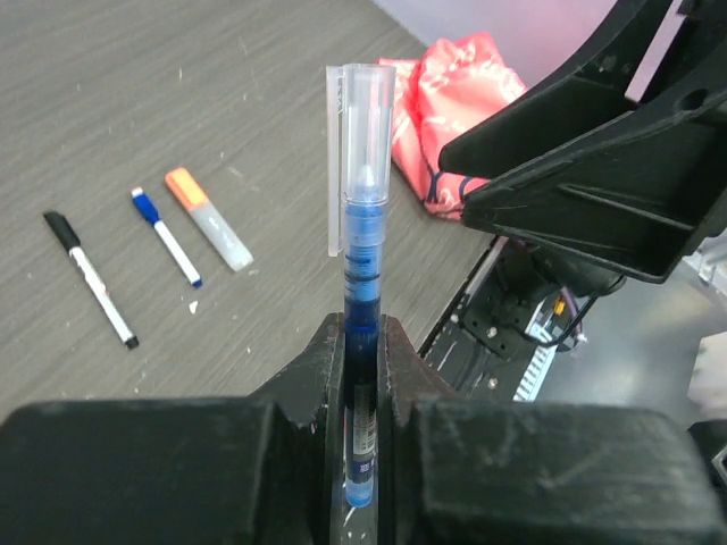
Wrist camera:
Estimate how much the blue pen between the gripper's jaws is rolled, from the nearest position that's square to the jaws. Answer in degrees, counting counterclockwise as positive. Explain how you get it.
Ends: upper [364, 65]; lower [360, 507]
Axis, lower to upper (right, down, forward): x=0.01, y=-0.90, z=-0.43
Fingers: x=0.00, y=-0.77, z=0.64
Result: 0
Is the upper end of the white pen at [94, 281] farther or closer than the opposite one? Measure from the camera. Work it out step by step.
Ends: upper [51, 210]; lower [133, 348]
Axis, lower to upper (right, down, forward): x=-0.56, y=-0.82, z=0.13
Result: farther
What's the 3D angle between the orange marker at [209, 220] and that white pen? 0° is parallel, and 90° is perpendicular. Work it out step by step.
Ends: upper [170, 171]; lower [246, 266]
Axis, lower to upper (right, down, forward): x=-0.63, y=-0.77, z=0.06
Other ends: upper [51, 210]; lower [133, 348]
Other axis, lower to upper: x=-0.56, y=-0.82, z=0.13
Result: 6 deg
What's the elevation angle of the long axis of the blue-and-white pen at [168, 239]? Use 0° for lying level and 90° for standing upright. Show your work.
Ends: lower [200, 286]; upper [133, 189]
Axis, upper to lower (right, down, forward): x=0.59, y=0.80, z=-0.08
Up: x=0.33, y=-0.39, z=-0.86
Result: 2 deg
